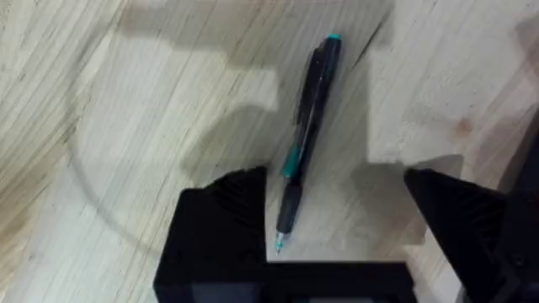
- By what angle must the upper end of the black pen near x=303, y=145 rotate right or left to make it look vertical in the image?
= Turn it left by 13 deg.
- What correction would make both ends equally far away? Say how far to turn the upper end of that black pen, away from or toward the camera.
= Turn it away from the camera by 12 deg.
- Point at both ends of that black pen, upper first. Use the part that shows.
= x=329, y=33 and x=278, y=253
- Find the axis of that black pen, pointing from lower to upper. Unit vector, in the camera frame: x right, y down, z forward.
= [0.19, -0.95, -0.23]
